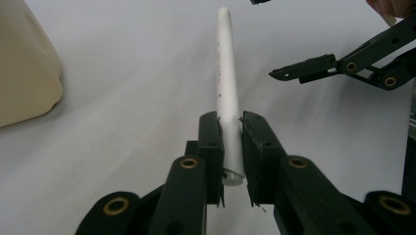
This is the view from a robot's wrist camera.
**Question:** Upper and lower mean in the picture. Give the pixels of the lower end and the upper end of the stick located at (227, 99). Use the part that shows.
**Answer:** (232, 185) and (222, 7)

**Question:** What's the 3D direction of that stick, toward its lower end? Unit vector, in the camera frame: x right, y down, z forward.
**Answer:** x=0.00, y=0.84, z=-0.54

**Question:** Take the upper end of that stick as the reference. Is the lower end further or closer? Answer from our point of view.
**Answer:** Closer

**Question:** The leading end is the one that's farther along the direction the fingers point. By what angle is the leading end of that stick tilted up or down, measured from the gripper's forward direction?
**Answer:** Up by 40 degrees

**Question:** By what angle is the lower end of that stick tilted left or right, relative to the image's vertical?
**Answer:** Right by 3 degrees

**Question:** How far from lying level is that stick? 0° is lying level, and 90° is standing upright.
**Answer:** 0 degrees

